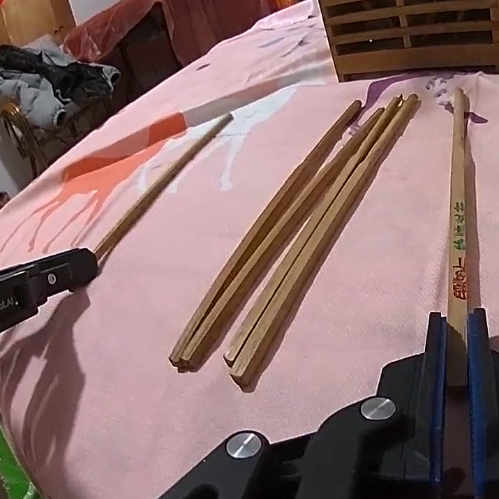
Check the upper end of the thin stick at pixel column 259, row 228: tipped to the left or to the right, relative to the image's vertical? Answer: right
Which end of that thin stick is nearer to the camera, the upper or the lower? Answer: lower
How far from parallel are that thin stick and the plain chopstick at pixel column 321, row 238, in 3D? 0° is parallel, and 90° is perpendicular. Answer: 2°
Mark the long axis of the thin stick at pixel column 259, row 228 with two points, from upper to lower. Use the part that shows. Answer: column 361, row 102 and column 170, row 362
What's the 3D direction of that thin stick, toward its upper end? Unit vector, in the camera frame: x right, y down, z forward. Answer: (0.50, -0.68, 0.54)
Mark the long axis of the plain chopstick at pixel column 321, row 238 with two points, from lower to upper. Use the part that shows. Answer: column 237, row 384 and column 416, row 96
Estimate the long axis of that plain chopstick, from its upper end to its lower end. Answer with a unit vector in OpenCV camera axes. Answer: (-0.52, 0.68, -0.51)
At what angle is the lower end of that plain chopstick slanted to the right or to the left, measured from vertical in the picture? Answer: 32° left
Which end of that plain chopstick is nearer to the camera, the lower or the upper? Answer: lower
